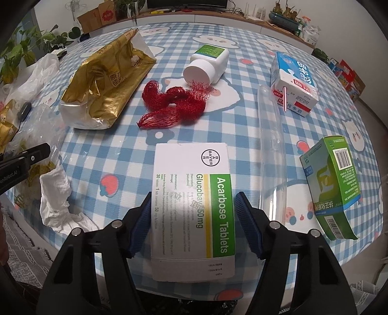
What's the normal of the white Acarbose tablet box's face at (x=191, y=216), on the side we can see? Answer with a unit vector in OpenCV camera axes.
(0.01, -0.41, -0.91)

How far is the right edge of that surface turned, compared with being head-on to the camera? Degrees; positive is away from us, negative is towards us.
0

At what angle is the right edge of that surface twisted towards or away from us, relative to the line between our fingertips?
2 degrees away from us

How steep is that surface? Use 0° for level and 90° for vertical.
1 degree

